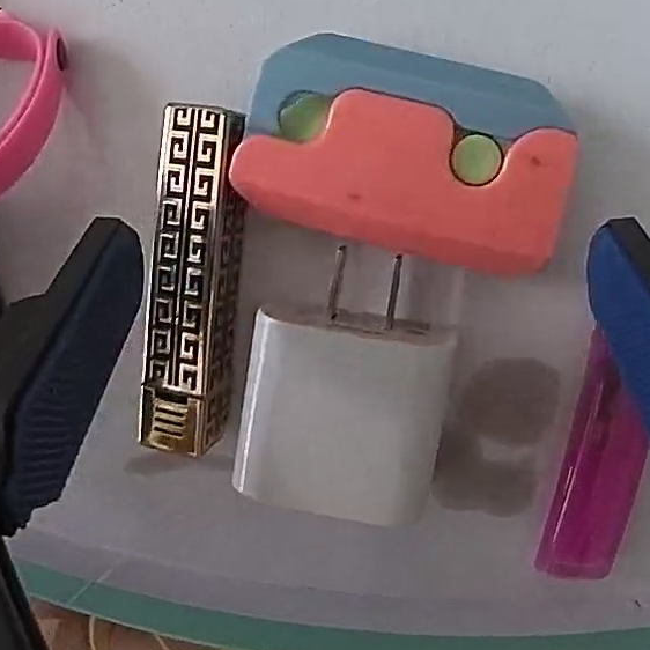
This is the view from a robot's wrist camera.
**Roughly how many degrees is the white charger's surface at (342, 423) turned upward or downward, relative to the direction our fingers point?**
up by 26 deg

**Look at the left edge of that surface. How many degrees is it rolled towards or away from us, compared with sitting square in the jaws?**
away by 7 deg

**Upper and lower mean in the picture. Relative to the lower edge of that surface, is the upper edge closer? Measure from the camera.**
yes

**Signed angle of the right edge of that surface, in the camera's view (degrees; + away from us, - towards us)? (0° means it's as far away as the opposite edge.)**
-9

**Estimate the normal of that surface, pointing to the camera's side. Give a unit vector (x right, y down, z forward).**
x=-0.16, y=0.20, z=-0.97

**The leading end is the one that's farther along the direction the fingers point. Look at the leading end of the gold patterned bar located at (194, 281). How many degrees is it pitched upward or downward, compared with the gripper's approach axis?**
up by 66 deg

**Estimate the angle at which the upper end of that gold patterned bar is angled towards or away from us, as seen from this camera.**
towards by 11 deg

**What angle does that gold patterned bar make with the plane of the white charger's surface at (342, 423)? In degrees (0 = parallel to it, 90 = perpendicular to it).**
1 deg

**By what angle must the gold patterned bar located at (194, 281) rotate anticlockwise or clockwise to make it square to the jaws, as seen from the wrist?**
turn it anticlockwise by 3 deg

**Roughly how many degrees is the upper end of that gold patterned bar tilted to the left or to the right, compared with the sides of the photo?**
right by 2 deg

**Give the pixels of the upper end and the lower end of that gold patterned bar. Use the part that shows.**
(204, 105) and (190, 456)

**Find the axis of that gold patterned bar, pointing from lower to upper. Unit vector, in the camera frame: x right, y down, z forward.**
x=0.06, y=-0.97, z=-0.24

